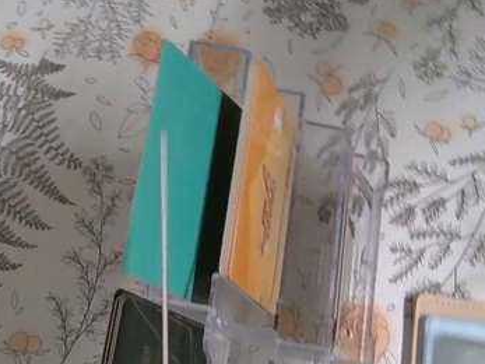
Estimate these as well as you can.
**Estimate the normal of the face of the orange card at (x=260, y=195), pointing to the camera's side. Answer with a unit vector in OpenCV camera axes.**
(0.92, -0.06, -0.38)

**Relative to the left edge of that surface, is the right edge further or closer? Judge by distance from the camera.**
Further

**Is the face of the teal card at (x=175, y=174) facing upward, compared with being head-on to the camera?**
Yes

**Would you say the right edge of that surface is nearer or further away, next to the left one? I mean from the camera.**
Further away

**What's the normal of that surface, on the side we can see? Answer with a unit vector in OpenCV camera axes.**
(0.83, -0.14, -0.54)

